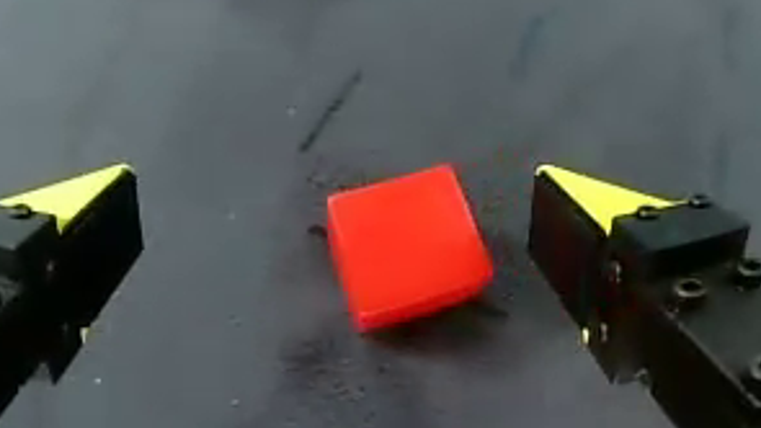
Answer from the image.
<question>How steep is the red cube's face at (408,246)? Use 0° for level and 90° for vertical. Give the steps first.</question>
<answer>Normal (right, down, forward): x=0.06, y=-0.31, z=-0.95
Up: x=0.07, y=-0.34, z=-0.94
Result: 2°</answer>
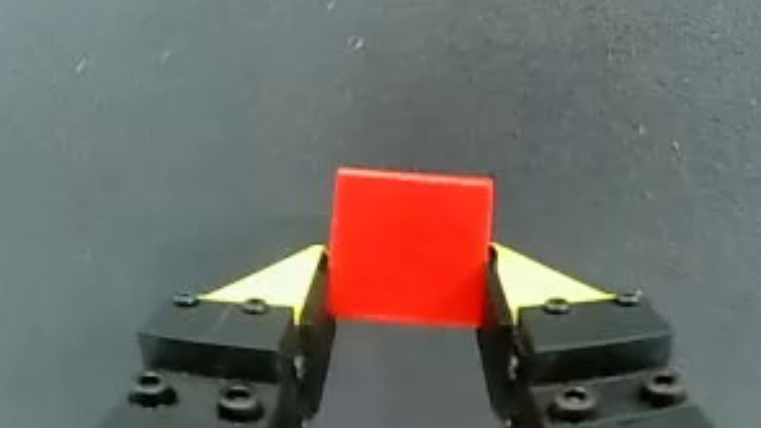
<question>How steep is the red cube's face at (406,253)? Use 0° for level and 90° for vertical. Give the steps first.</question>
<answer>Normal (right, down, forward): x=-0.04, y=0.05, z=-1.00
Up: x=-0.04, y=0.00, z=-1.00
Result: 2°</answer>
